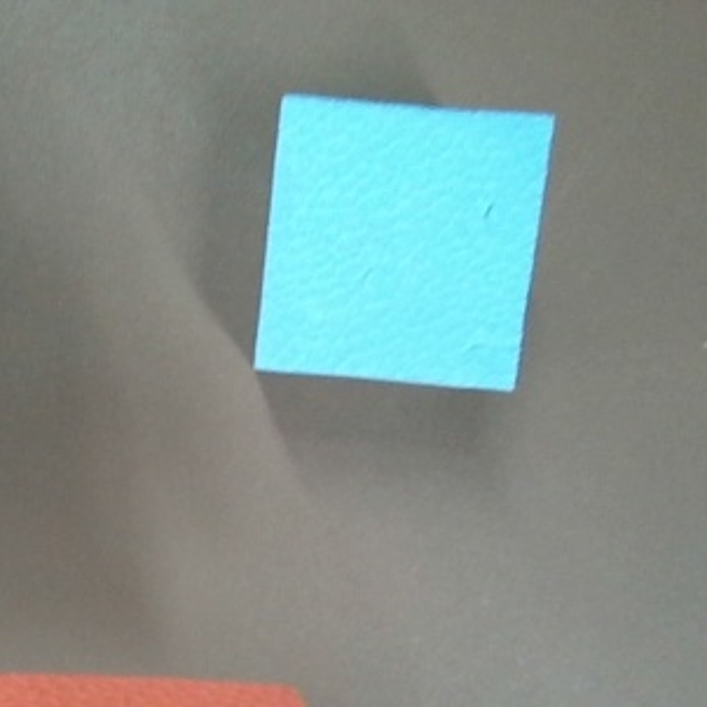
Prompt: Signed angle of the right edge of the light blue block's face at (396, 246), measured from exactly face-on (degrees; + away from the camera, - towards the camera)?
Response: 9

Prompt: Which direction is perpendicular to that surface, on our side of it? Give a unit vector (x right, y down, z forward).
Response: [0.12, -0.02, -0.99]

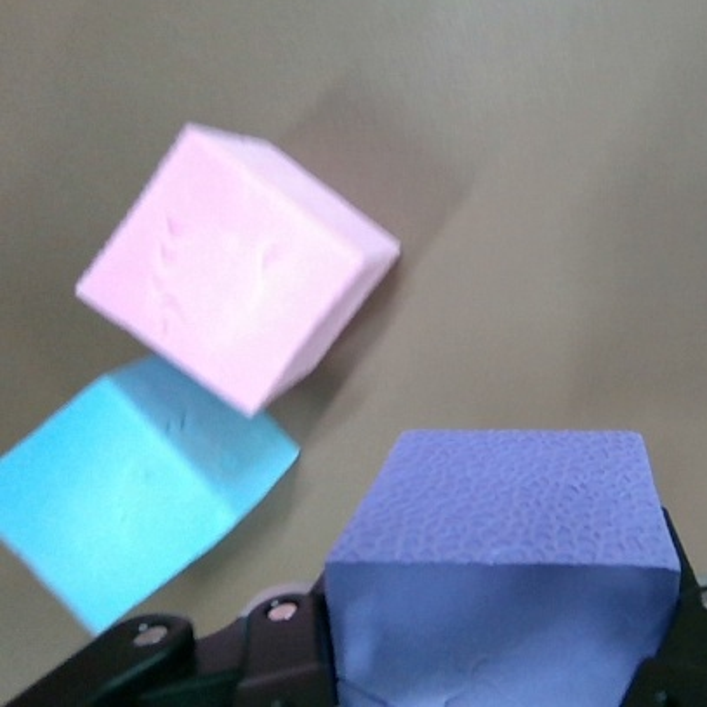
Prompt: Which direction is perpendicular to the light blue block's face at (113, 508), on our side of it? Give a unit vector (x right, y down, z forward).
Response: [-0.24, 0.23, -0.94]

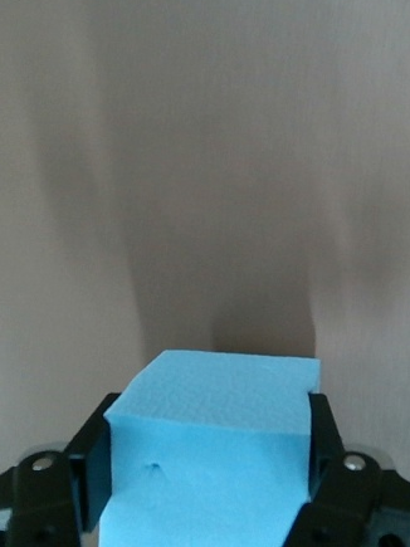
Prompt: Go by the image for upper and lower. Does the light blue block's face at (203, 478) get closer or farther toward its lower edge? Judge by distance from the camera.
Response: farther

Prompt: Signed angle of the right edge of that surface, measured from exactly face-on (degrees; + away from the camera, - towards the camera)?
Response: -17

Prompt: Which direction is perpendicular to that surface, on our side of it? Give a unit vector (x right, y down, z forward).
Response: [-0.26, 0.15, -0.95]

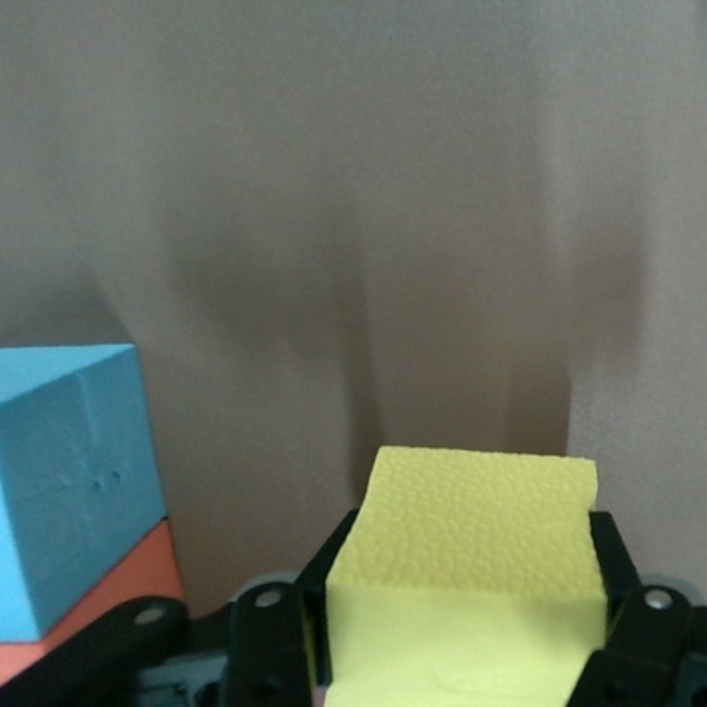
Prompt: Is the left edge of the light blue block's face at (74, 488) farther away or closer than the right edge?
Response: closer

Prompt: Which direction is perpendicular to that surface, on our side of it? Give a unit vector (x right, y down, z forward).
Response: [0.97, -0.03, -0.25]

